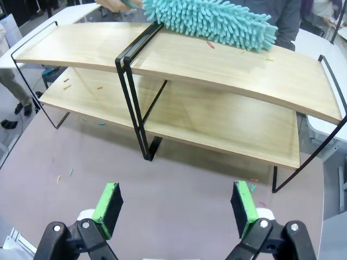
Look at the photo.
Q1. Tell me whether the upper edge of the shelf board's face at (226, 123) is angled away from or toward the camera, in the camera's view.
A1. away

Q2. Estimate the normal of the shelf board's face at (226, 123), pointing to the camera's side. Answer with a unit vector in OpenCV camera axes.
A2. [-0.03, -0.60, -0.80]

